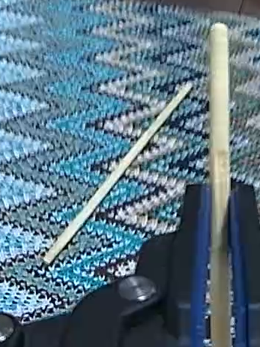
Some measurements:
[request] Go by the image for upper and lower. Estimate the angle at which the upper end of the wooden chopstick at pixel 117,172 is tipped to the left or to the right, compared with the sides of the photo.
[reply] 39° right
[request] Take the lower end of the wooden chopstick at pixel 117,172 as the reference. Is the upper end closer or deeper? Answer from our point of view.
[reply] Deeper
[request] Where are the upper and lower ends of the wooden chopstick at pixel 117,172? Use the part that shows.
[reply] 190,82 and 45,262
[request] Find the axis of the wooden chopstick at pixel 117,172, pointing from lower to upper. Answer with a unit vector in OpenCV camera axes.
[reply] x=0.52, y=-0.66, z=0.55
